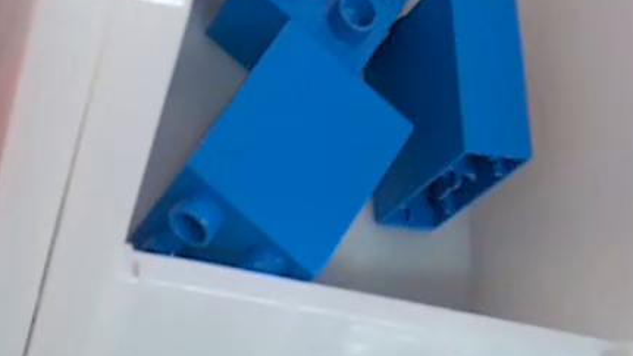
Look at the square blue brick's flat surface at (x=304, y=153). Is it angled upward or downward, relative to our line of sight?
Up
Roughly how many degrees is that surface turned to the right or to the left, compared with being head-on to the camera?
30° right
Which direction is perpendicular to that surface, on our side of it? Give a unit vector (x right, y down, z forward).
(0.46, -0.43, -0.78)
